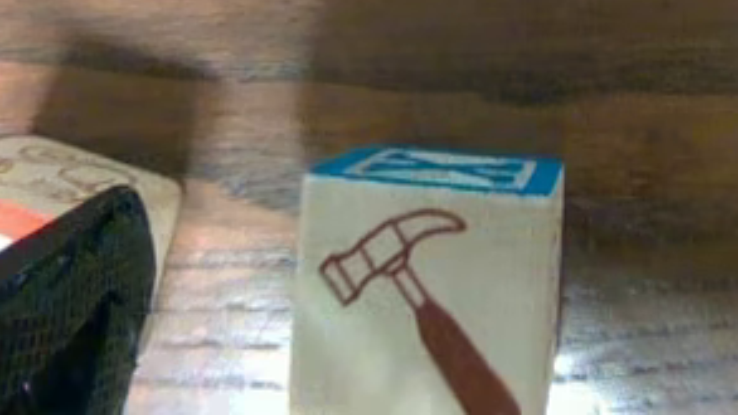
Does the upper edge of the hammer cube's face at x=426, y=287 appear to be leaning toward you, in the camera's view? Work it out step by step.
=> Normal (right, down, forward): x=-0.26, y=0.16, z=-0.95
Result: yes
